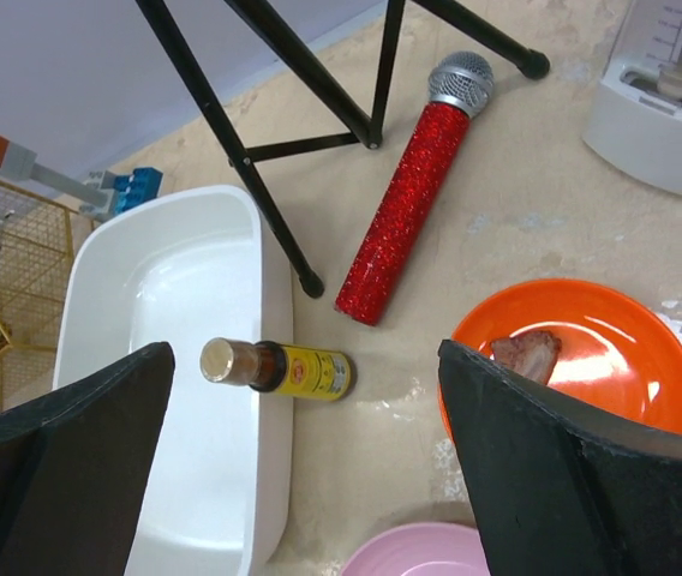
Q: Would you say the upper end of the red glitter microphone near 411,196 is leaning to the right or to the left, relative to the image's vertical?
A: right
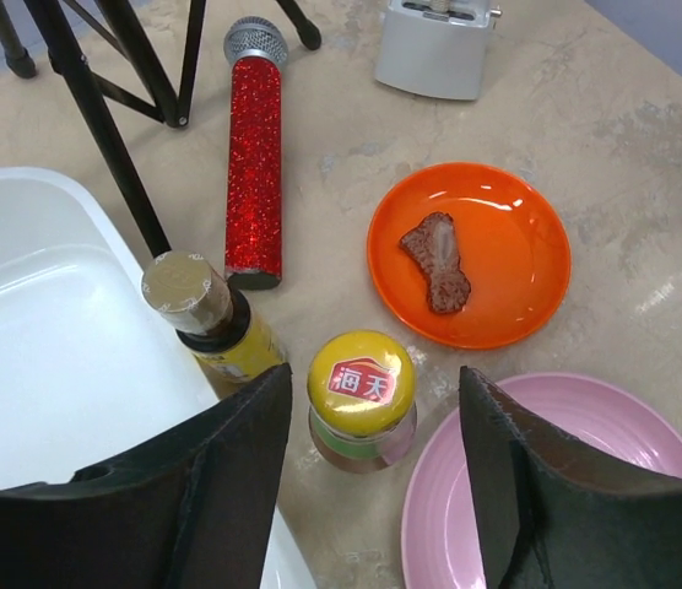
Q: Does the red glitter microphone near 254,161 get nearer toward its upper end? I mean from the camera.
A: no
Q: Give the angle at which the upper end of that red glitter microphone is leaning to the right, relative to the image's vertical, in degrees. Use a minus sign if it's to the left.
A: 0
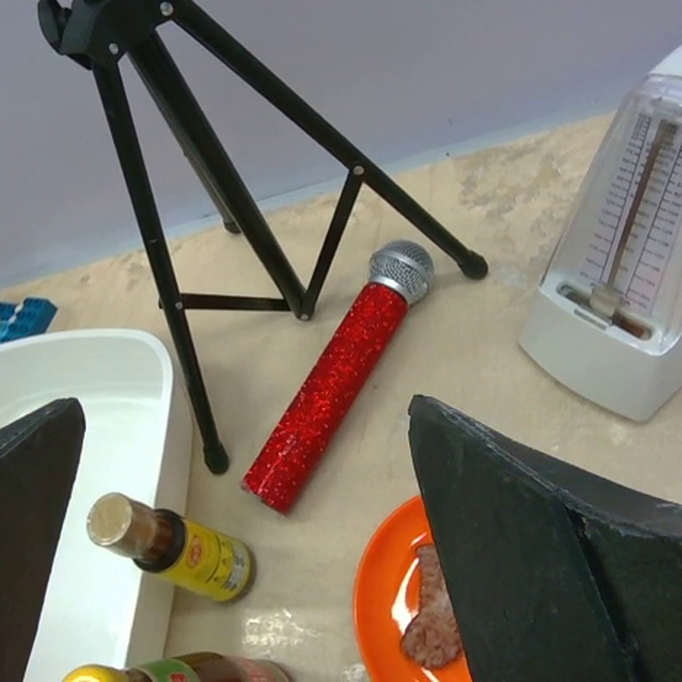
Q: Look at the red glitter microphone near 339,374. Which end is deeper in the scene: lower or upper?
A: upper
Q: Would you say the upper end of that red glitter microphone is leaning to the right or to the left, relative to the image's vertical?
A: right
